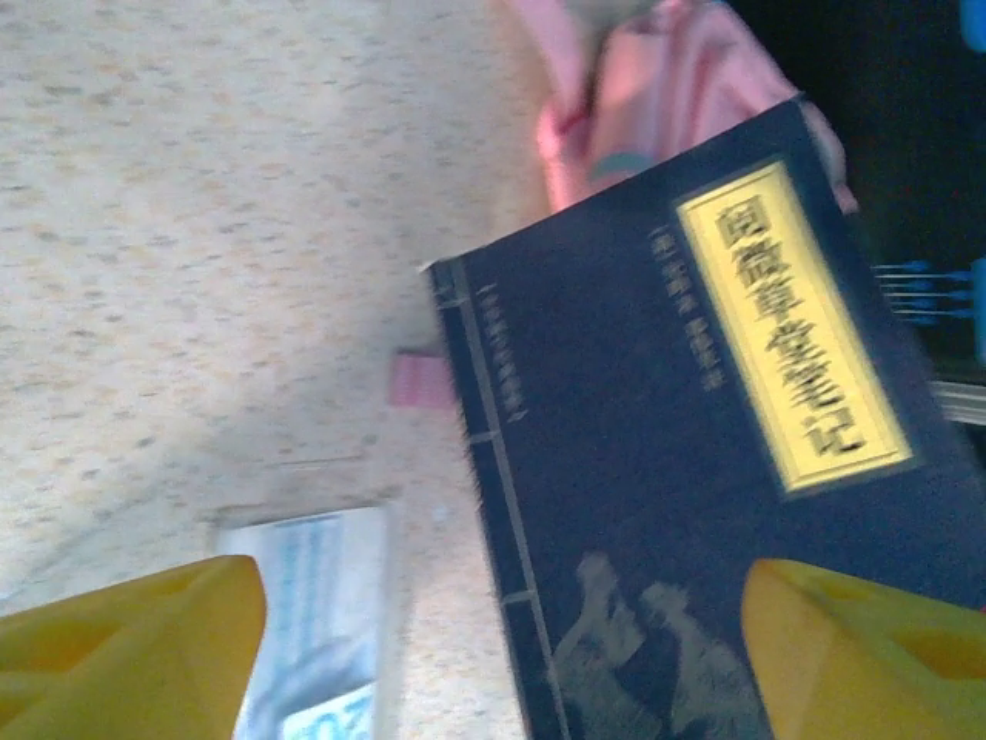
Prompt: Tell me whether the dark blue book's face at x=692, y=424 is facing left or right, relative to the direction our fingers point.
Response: left

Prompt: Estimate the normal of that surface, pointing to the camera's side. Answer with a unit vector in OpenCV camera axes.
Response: (-0.40, -0.18, -0.90)

